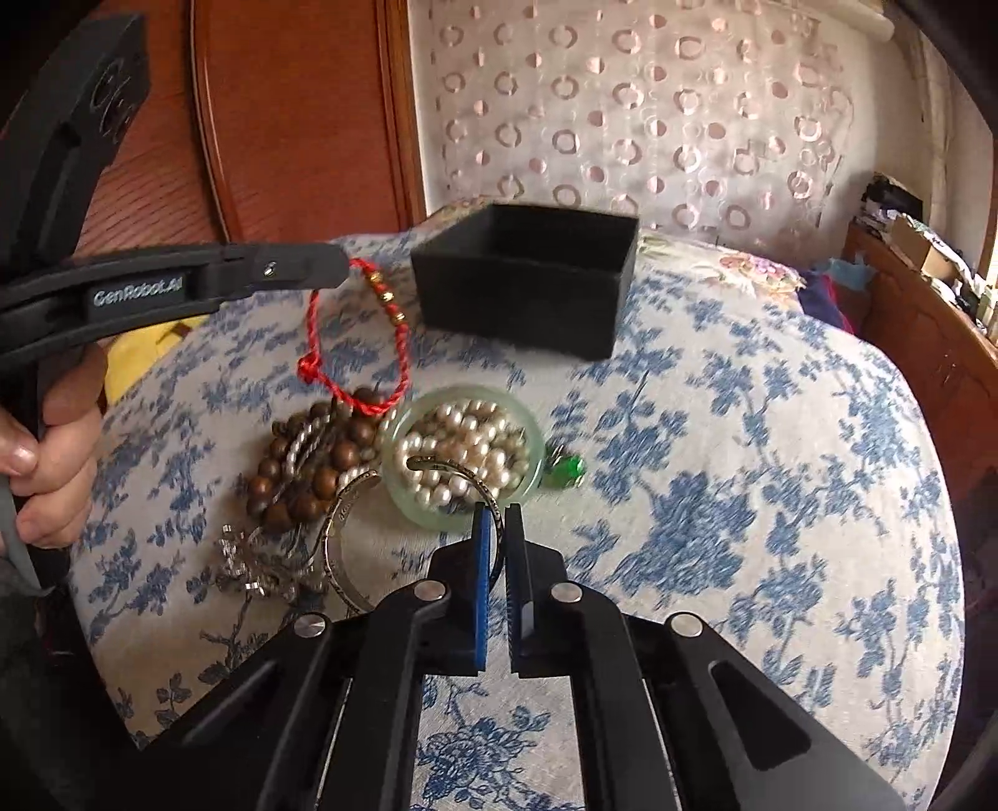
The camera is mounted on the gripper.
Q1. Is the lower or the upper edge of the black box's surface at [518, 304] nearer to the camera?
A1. upper

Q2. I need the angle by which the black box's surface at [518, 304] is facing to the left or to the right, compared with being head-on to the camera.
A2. 23° left

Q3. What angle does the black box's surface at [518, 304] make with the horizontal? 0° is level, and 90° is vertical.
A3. 90°

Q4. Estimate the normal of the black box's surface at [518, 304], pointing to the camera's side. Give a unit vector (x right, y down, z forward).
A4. (-0.38, 0.66, -0.64)

